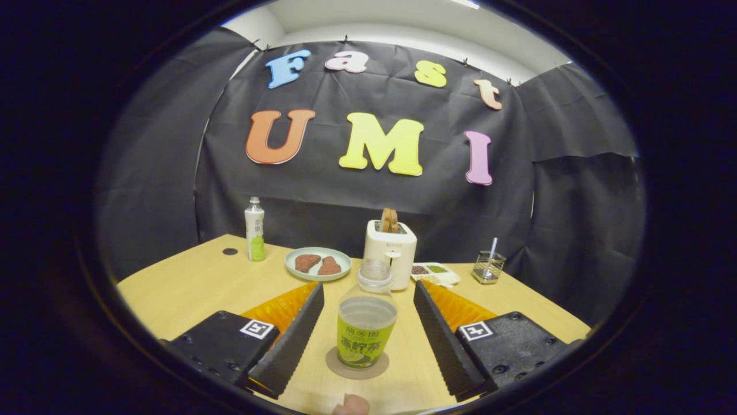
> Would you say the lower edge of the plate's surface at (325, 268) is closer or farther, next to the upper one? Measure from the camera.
Closer.
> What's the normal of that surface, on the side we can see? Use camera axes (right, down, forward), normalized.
x=0.12, y=-0.98, z=-0.17
